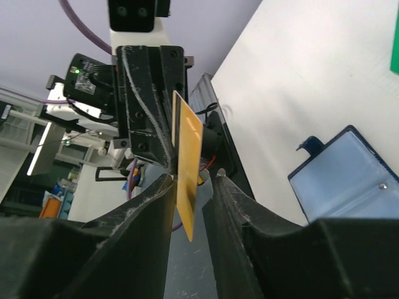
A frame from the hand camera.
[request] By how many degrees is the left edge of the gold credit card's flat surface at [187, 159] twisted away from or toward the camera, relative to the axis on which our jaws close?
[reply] away by 70 deg
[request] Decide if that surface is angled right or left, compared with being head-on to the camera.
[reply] left
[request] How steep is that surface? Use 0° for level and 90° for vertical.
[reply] 25 deg
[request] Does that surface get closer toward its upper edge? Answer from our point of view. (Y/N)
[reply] Y
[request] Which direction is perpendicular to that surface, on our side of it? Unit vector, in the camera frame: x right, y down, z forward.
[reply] x=-0.94, y=0.09, z=-0.34
